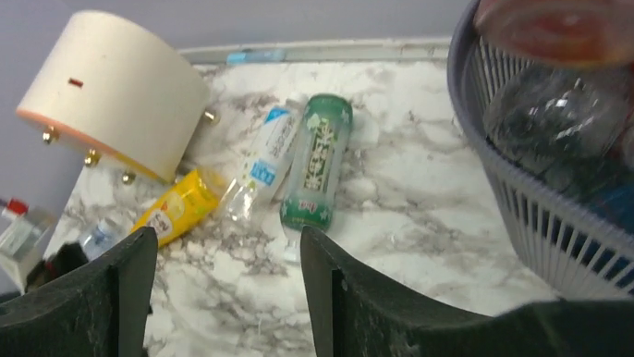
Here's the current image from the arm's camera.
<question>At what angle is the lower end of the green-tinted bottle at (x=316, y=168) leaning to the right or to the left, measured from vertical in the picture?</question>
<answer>left by 14 deg</answer>
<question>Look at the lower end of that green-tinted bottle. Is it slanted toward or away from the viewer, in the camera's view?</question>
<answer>toward</answer>
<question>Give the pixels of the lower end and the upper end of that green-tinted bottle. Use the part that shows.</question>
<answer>(x=299, y=240) and (x=334, y=95)</answer>
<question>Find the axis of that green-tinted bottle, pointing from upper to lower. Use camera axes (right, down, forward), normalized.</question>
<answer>[-0.22, 0.92, -0.33]</answer>
